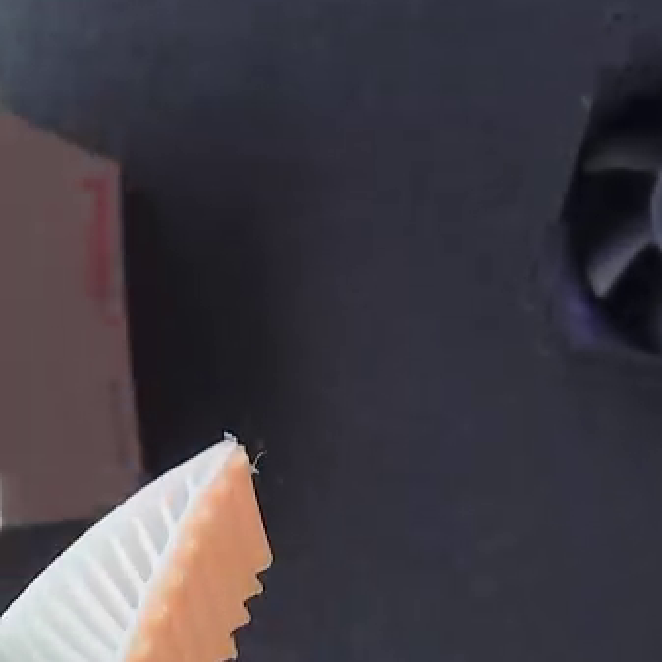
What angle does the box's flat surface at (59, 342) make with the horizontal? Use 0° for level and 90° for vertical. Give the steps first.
Normal (right, down, forward): (0.94, -0.17, -0.30)
Up: (-0.36, -0.12, -0.92)
Result: 87 degrees.

